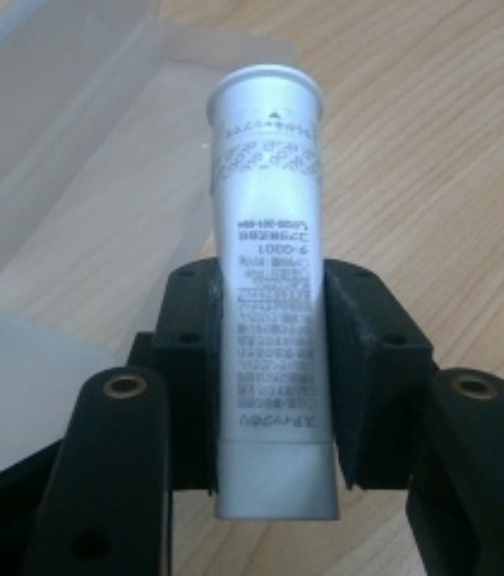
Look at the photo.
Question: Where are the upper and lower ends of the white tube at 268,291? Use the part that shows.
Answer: 253,66 and 281,517

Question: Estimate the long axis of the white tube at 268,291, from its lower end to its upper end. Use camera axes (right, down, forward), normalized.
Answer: (-0.05, -0.93, 0.37)

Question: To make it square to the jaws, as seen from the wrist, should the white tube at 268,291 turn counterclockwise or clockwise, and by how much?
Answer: turn it 2° clockwise

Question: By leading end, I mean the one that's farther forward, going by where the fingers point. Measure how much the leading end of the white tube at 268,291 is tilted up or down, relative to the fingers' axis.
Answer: 51° up

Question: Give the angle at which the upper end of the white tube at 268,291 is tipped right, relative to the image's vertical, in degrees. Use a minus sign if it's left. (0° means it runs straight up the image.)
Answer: -4

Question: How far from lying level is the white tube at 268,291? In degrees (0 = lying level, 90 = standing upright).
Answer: 11°

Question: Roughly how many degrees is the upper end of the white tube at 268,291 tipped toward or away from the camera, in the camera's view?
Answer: 25° away from the camera

